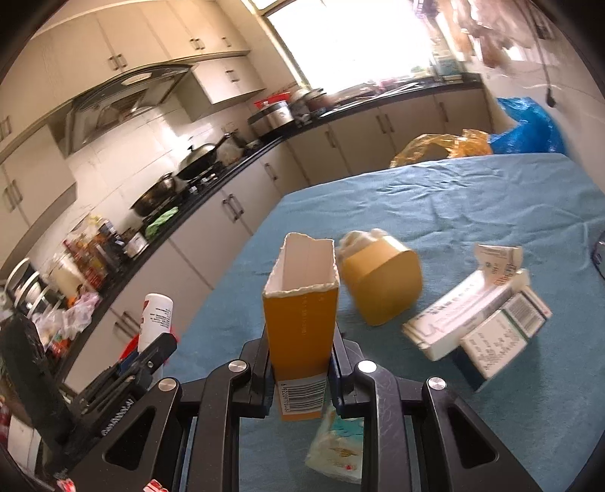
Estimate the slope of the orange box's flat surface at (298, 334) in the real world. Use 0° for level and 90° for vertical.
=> 84°
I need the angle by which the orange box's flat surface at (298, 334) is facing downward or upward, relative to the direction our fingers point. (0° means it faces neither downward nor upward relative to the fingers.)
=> 13° downward
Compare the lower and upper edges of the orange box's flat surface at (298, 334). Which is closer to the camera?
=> The upper edge
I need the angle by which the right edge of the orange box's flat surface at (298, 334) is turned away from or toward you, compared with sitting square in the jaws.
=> 6° away from me
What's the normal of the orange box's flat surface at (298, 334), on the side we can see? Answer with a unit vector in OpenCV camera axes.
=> [0.12, 0.41, -0.91]
